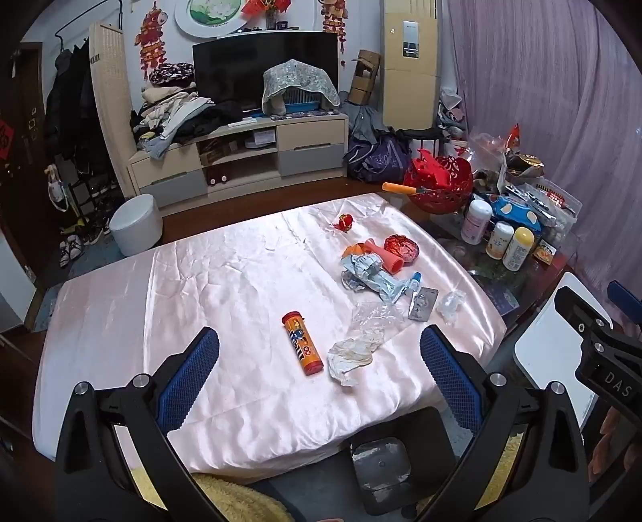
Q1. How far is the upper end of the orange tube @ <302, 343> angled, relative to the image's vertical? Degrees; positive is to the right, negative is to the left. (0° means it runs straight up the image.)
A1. -22

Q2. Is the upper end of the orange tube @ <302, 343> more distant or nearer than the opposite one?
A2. more distant

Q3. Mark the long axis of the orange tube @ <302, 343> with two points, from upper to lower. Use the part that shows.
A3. <290, 312> and <315, 373>

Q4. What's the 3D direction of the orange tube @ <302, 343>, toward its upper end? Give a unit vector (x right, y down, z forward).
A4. x=-0.37, y=-0.65, z=0.66

